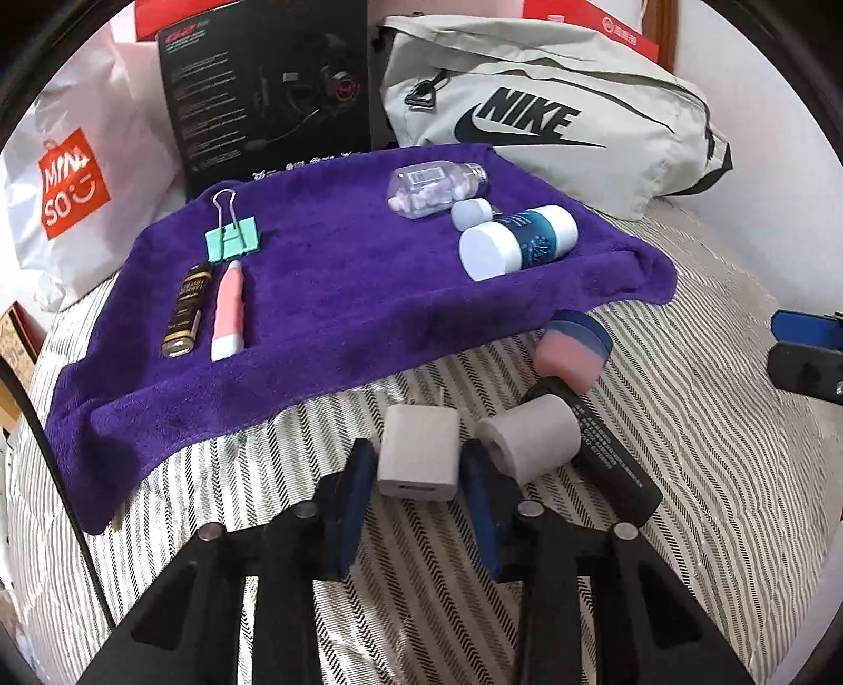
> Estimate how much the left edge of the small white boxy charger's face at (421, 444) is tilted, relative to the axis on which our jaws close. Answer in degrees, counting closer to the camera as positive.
0
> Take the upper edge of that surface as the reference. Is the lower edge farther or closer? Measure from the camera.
closer
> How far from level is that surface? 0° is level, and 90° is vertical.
1°
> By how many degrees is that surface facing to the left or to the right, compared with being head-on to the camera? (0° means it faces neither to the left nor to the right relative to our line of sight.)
1° right
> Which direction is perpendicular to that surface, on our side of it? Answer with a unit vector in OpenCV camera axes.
(0.02, -0.63, -0.78)
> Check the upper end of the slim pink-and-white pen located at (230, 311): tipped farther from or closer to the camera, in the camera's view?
farther
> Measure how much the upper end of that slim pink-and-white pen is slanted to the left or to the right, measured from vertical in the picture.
3° right
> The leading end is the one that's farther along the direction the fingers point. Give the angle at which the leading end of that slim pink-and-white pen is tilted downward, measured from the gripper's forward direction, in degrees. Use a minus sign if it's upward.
-40
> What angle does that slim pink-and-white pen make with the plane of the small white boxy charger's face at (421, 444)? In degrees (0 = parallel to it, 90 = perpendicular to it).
0°
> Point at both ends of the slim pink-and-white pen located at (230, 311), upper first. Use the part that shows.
(234, 260) and (229, 361)
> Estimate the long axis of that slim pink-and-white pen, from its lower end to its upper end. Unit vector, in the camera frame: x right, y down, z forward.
(-0.36, -0.73, 0.58)
